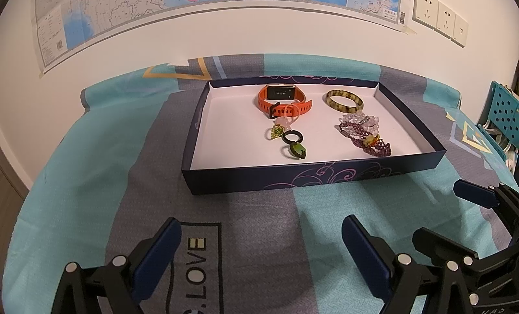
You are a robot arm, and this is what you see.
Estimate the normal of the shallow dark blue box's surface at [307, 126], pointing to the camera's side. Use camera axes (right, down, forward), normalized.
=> [0.00, -0.70, -0.72]
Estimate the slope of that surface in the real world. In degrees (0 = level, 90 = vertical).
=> 1°.
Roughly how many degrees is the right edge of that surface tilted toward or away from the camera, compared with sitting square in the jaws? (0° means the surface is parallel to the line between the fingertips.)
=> 1° toward.
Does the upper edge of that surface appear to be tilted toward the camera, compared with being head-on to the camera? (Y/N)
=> N
